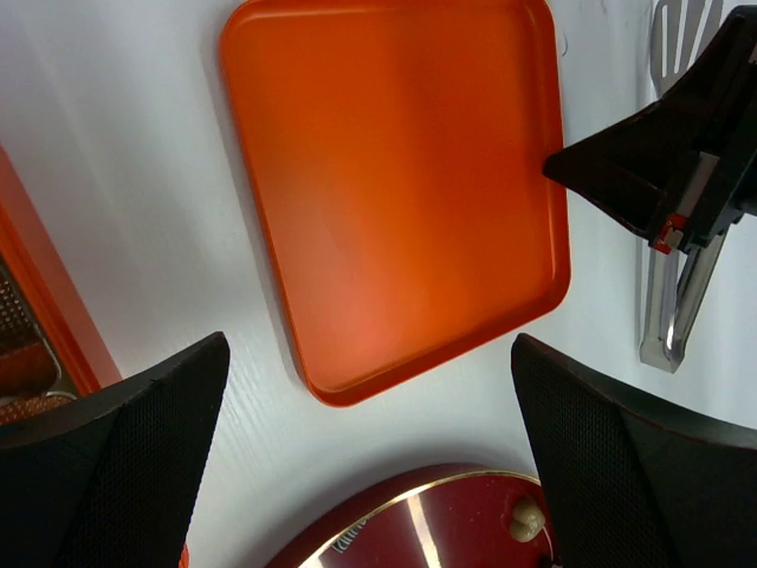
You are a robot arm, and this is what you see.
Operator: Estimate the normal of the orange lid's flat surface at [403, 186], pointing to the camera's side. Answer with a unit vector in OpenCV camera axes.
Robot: x=0.49, y=0.18, z=-0.85
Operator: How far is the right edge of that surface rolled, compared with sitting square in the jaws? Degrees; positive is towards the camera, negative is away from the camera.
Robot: -29
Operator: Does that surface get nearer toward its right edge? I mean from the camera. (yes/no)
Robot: No
